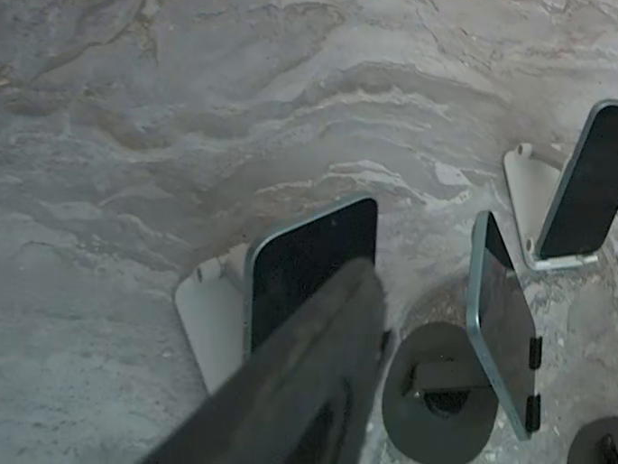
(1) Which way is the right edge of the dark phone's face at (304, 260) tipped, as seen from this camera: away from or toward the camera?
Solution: away
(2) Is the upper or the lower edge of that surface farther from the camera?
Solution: lower
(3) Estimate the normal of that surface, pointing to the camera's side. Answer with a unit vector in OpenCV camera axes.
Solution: [0.51, 0.44, -0.74]
